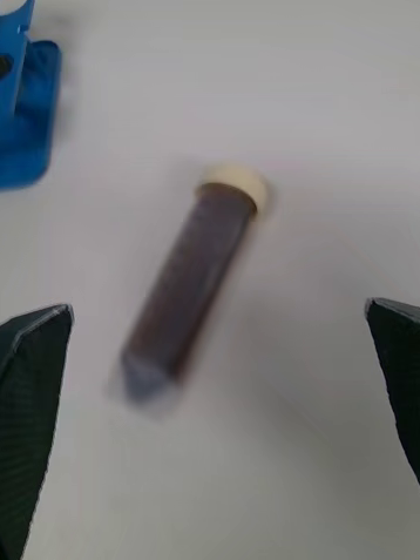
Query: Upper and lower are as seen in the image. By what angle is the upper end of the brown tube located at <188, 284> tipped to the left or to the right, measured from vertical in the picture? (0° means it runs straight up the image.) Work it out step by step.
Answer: Ends: upper <244, 166>; lower <132, 401>
Result: 25 deg right
